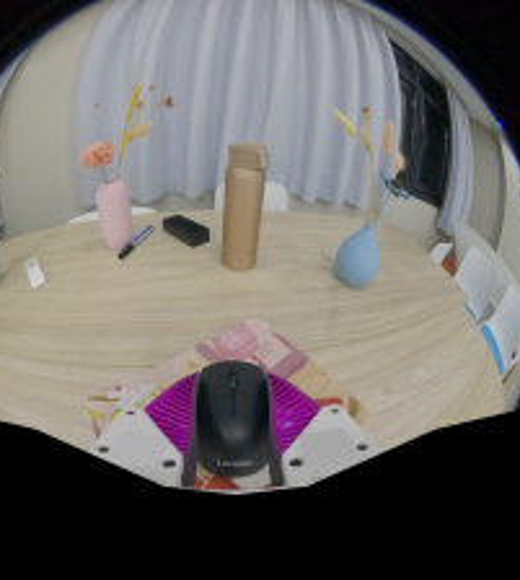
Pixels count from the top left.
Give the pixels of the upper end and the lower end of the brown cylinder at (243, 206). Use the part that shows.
(249, 142) and (237, 270)
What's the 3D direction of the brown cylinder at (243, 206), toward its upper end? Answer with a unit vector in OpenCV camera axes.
[0.14, -0.77, -0.62]
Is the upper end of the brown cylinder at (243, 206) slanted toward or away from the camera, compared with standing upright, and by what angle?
away from the camera by 1°
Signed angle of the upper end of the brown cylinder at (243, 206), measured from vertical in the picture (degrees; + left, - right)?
-5
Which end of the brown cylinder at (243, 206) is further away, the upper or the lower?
the lower end
